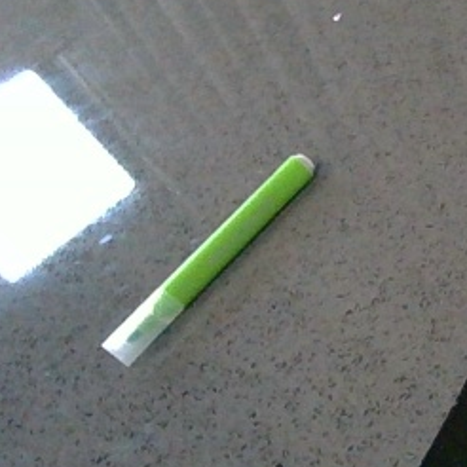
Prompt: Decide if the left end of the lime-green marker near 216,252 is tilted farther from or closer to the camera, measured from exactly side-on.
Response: closer to the camera

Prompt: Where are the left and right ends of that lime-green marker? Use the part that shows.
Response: 113,354 and 309,159

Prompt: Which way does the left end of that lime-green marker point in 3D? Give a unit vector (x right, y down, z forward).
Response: [-0.68, 0.71, -0.19]

